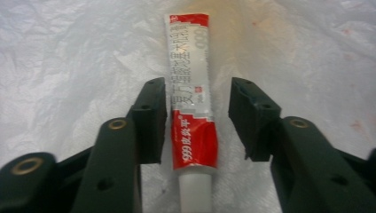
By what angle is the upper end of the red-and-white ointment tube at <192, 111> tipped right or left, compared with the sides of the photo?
Left by 4°.
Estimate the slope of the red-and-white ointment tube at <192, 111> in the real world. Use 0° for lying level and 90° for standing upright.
5°.
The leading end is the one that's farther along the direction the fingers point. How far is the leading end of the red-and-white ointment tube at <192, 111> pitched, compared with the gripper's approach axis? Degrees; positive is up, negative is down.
43
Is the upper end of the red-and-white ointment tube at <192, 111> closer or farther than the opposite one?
Farther.
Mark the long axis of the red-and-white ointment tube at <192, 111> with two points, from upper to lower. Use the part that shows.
<185, 13> and <200, 212>
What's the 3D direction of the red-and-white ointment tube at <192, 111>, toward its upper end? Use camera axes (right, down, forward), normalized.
(-0.06, -0.87, 0.49)
